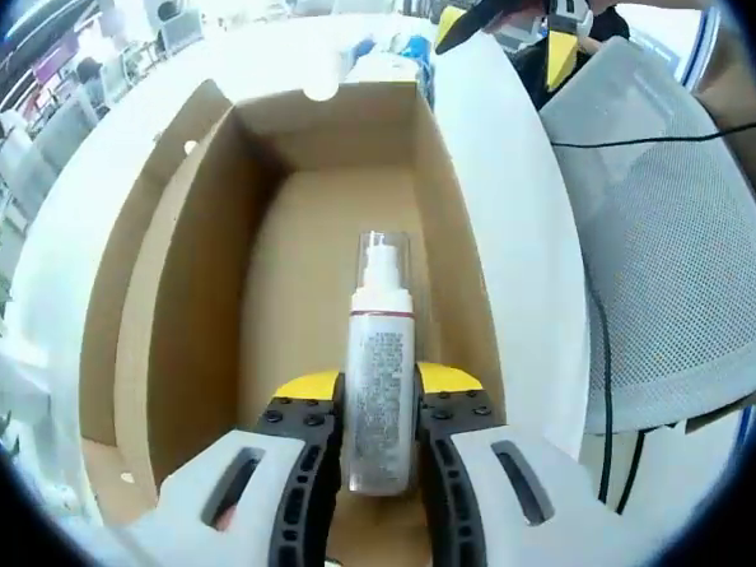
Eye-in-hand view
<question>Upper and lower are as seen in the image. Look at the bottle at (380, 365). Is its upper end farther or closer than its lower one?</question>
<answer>Farther</answer>
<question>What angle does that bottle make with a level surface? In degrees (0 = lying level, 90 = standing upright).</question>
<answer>8 deg</answer>
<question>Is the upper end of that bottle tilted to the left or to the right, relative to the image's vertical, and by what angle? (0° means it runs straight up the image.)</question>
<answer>To the right by 1 deg</answer>
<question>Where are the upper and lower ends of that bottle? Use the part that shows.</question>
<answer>(382, 232) and (376, 495)</answer>
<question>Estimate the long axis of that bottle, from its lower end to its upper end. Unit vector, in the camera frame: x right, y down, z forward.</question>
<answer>(0.02, -0.88, 0.48)</answer>
